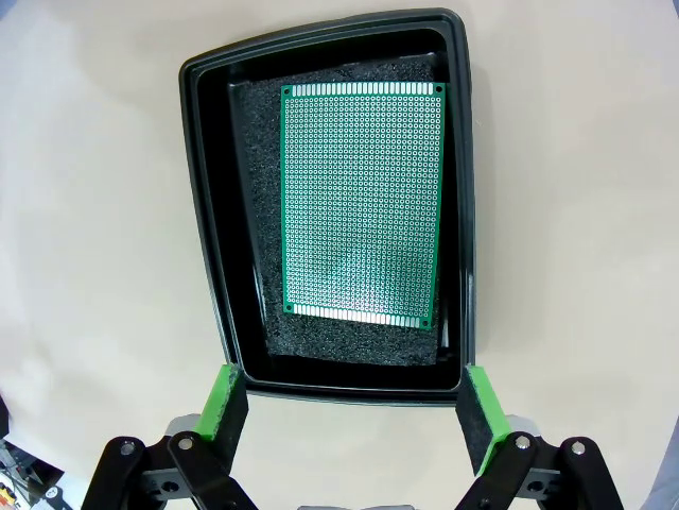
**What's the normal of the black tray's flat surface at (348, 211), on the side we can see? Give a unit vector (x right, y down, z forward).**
(-0.25, 0.25, -0.93)

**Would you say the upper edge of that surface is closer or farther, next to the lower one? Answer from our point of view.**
closer

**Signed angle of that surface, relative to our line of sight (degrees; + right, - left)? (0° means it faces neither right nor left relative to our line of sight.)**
-14

